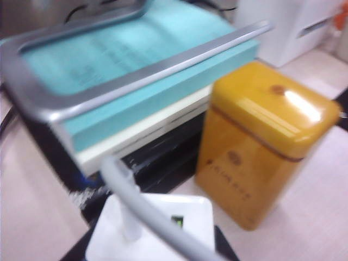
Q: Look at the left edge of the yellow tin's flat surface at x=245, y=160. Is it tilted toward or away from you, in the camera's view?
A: Away
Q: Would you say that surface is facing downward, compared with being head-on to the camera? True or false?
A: True
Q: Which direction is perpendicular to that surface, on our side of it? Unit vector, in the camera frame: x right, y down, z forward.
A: x=-0.76, y=0.46, z=-0.47
